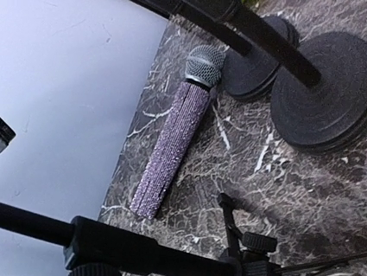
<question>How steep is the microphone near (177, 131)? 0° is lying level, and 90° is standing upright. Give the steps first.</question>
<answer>Ends: upper (212, 46); lower (141, 216)
Axis, lower to upper (right, down, forward): x=0.40, y=-0.92, z=-0.05
Up: x=-0.81, y=-0.39, z=-0.45
Result: 3 degrees</answer>
